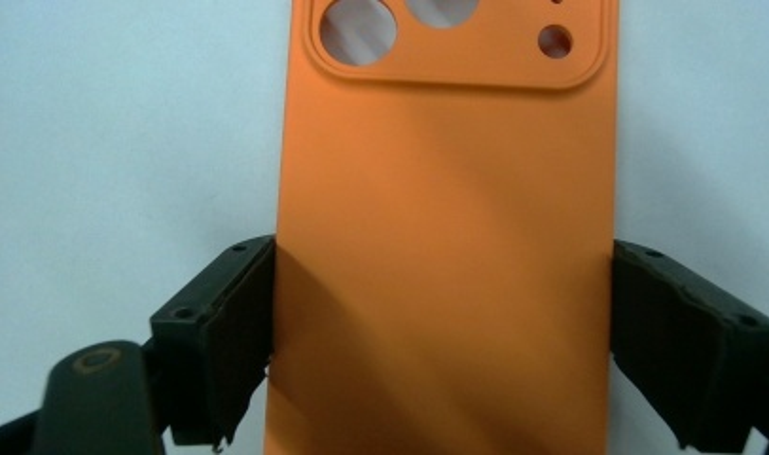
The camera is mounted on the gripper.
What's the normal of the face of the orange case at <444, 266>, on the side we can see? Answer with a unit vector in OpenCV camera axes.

[-0.06, -0.06, -1.00]

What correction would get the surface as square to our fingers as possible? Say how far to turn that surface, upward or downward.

Turn it down by 21 deg

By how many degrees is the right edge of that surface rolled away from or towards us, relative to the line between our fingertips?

Towards by 2 deg

